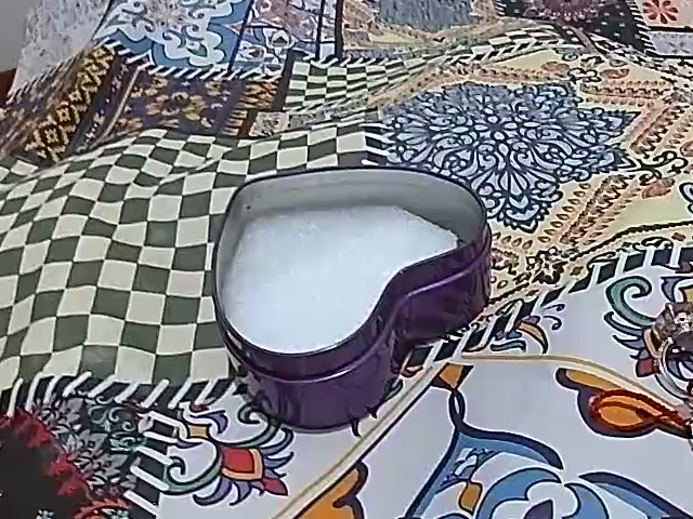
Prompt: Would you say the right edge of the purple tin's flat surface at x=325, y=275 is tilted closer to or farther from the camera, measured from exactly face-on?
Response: closer

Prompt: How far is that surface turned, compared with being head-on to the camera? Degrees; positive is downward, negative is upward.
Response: -45

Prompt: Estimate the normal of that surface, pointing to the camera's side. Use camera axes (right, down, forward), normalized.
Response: (-0.18, -0.71, -0.68)

